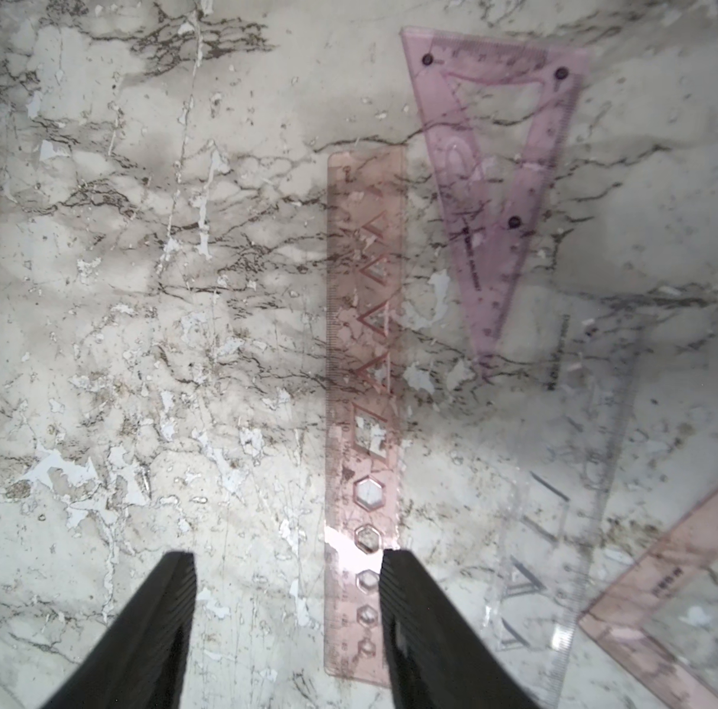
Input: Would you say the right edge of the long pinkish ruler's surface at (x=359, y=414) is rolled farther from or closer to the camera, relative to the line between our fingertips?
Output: closer to the camera
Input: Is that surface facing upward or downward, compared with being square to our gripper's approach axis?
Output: upward
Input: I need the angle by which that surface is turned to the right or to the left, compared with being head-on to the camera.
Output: to the left by 3°
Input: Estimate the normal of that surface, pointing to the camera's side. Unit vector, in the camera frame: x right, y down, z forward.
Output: x=-0.04, y=0.05, z=-1.00
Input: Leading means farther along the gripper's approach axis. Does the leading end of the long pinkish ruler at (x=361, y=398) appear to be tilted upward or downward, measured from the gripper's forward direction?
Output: upward
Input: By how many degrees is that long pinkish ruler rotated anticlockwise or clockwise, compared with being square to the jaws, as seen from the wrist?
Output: clockwise by 1°
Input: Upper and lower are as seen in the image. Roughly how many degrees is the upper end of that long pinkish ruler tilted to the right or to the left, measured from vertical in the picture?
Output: to the right by 2°
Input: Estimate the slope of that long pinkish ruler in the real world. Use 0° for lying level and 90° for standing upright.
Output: 0°
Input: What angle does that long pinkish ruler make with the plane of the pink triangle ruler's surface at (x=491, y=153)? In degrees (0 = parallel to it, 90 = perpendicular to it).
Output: 0°
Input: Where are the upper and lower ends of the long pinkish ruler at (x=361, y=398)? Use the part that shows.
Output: (x=371, y=149) and (x=351, y=678)
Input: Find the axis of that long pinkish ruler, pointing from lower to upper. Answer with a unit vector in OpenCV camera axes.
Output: x=0.04, y=-1.00, z=-0.05
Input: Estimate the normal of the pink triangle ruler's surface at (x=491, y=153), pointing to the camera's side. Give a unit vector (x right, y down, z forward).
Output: x=-0.06, y=0.05, z=-1.00
